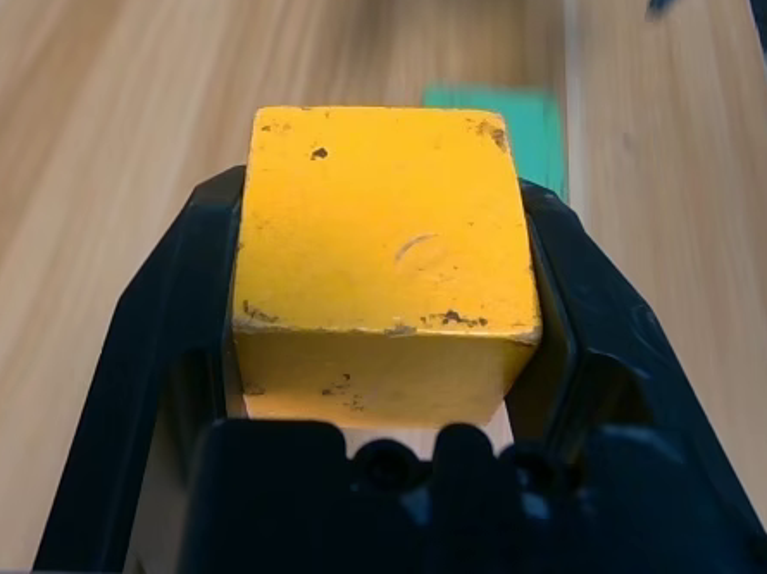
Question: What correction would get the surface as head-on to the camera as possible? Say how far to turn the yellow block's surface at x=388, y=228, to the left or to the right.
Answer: Turn it 4 degrees left

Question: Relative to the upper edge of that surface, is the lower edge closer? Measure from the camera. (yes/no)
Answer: Yes

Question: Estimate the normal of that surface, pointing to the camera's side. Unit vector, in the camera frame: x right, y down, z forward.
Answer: (0.05, -0.48, -0.87)

